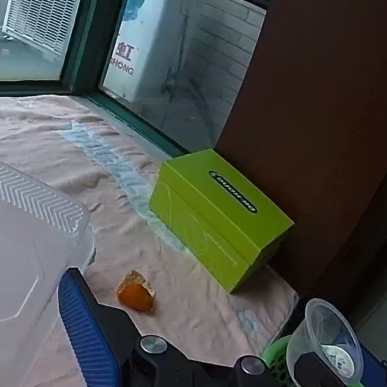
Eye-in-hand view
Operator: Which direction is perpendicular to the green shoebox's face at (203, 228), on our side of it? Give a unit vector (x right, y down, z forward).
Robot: [-0.59, 0.20, -0.78]
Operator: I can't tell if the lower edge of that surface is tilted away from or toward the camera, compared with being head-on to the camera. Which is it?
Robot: Away from the camera
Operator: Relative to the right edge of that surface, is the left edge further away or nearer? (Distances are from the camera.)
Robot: Further away
